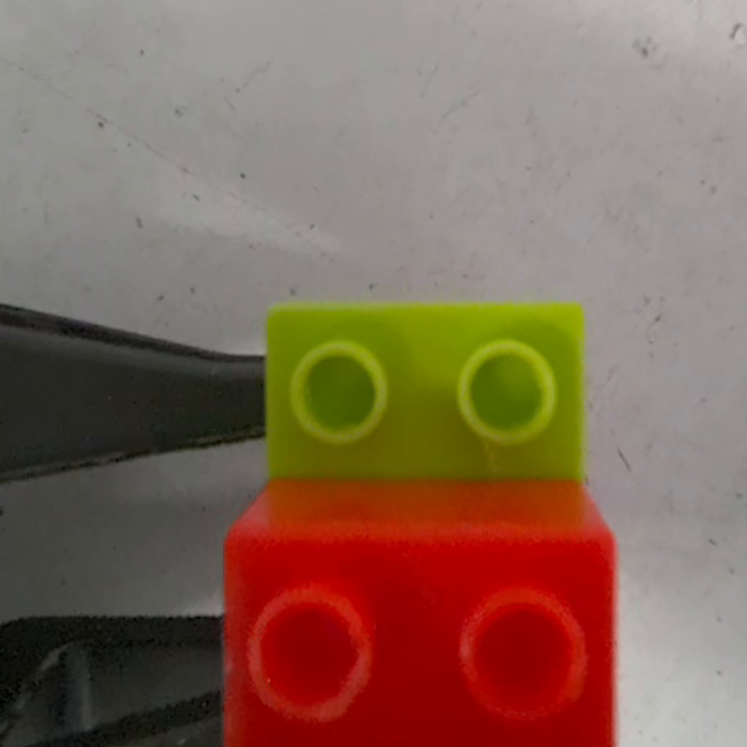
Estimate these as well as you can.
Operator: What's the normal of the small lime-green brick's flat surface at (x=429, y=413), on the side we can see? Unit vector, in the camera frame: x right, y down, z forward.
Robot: (-0.04, 0.17, -0.98)
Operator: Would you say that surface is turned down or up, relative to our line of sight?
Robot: down
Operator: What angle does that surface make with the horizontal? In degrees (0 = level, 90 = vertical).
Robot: 9°
